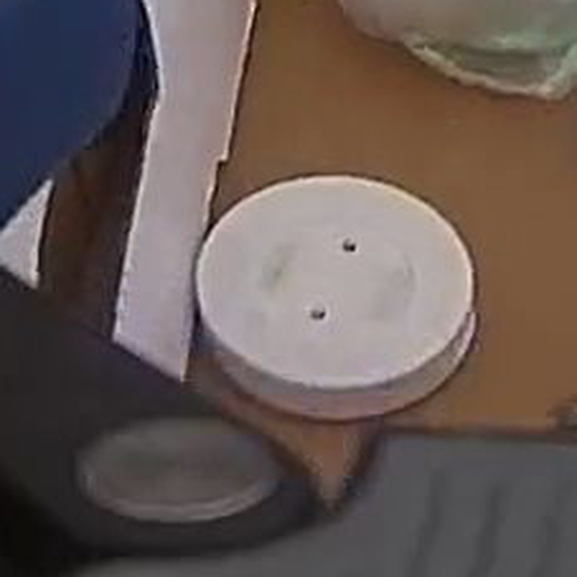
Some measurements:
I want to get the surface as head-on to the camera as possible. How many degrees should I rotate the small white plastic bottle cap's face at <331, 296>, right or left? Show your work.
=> Normal (right, down, forward): x=-0.05, y=-0.61, z=-0.79
Result: Turn it 3 deg right
